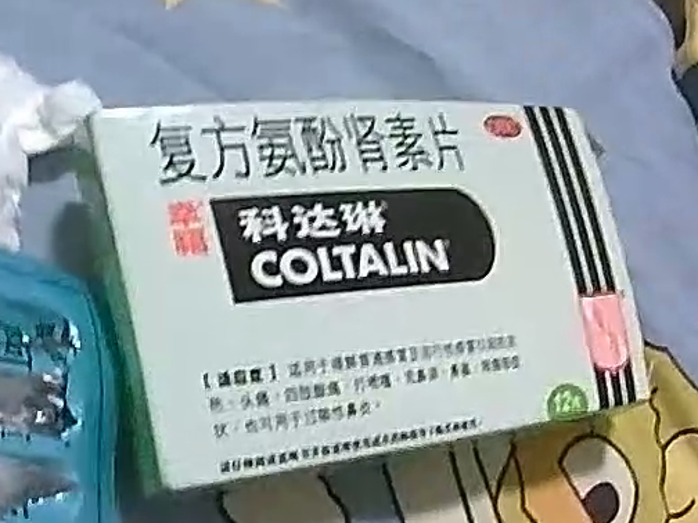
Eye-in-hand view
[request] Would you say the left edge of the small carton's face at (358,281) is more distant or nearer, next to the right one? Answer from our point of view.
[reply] nearer
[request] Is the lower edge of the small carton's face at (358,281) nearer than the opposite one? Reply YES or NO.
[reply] YES
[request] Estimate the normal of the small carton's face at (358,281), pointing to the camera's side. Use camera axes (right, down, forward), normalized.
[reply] x=0.47, y=-0.33, z=-0.82
